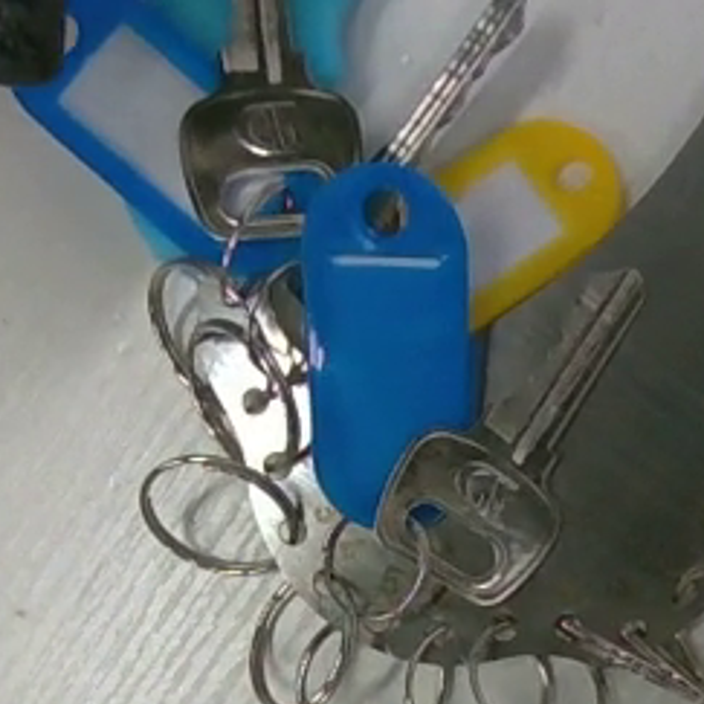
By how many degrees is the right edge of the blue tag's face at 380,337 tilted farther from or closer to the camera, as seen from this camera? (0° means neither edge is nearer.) farther by 5 degrees
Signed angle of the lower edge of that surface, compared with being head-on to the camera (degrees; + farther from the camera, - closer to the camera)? 4
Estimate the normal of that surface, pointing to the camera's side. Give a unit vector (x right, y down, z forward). [0.06, 0.08, -0.99]
